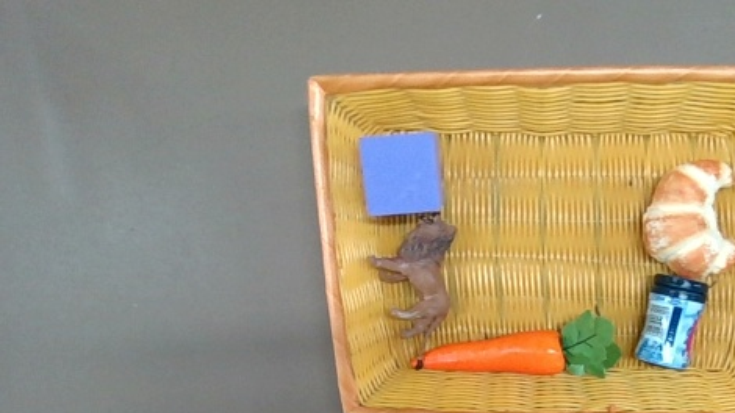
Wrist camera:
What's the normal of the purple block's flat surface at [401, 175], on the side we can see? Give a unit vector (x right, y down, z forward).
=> x=-0.21, y=0.03, z=-0.98
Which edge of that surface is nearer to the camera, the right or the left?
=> The right edge.
